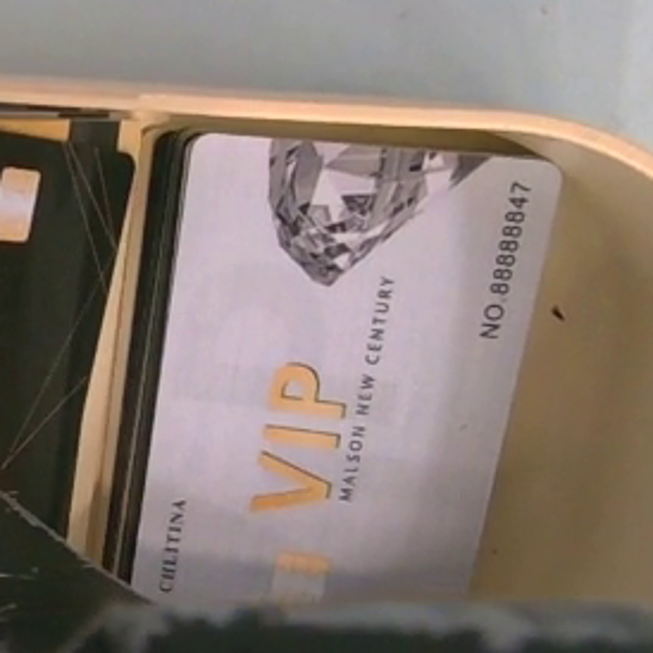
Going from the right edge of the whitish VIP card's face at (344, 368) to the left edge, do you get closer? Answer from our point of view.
yes
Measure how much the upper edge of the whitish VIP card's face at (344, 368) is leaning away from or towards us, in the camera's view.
18° towards us
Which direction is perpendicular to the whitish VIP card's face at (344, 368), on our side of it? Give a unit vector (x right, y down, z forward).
x=0.18, y=0.26, z=-0.95
